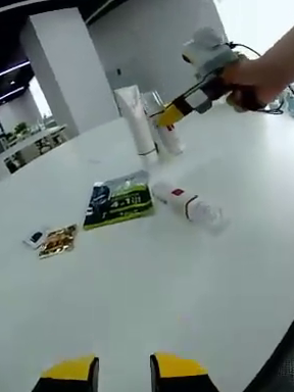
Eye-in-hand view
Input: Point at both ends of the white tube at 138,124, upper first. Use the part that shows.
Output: 124,87 and 151,163
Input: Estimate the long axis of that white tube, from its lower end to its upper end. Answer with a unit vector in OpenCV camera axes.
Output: x=-0.26, y=-0.84, z=-0.47
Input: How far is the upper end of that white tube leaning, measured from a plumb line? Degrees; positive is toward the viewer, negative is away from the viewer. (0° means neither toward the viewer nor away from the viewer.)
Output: -1
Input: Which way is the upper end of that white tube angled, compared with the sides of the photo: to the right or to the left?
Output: to the left
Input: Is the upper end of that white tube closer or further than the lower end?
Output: closer
